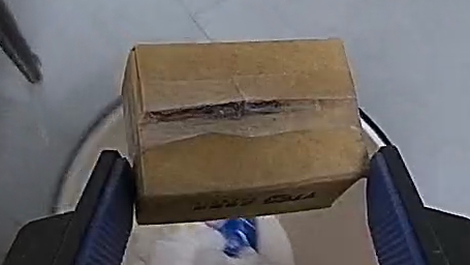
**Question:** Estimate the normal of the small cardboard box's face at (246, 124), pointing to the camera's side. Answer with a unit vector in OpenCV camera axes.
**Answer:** x=0.16, y=-0.30, z=-0.94

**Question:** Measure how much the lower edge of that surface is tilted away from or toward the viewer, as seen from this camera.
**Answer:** 18 deg toward

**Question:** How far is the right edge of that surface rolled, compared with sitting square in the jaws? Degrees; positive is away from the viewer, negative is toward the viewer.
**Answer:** 9

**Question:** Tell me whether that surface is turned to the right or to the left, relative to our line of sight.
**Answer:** Right

